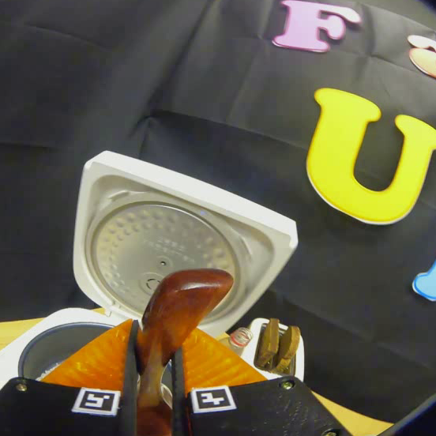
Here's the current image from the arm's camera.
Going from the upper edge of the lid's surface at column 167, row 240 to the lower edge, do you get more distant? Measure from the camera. Yes
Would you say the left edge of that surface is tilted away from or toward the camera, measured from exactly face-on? Away
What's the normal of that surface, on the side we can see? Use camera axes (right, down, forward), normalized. (-0.10, 0.30, -0.95)
